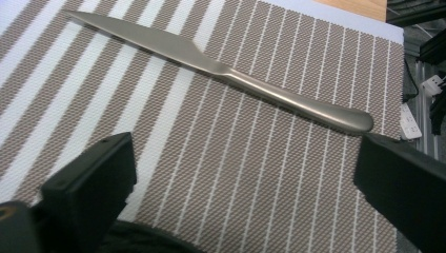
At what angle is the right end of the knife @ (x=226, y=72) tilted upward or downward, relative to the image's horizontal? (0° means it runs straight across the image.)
Down by 23 degrees.
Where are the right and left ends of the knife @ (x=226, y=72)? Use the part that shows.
(x=368, y=134) and (x=67, y=3)
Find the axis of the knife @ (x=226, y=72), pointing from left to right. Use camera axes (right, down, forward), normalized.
[0.91, 0.41, -0.06]
